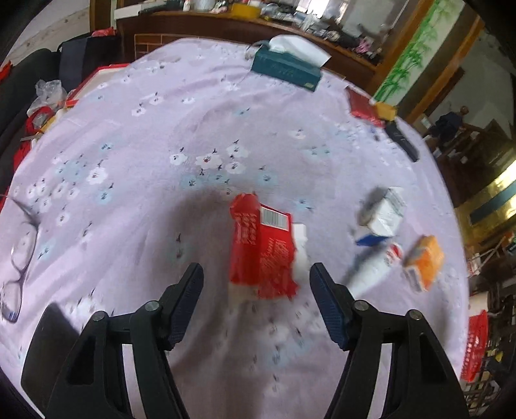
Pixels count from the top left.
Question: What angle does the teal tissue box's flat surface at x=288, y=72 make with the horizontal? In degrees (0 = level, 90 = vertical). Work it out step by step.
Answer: Normal (right, down, forward): [-0.15, 0.80, -0.58]
Up: [0.25, -0.45, -0.86]
Result: 85°

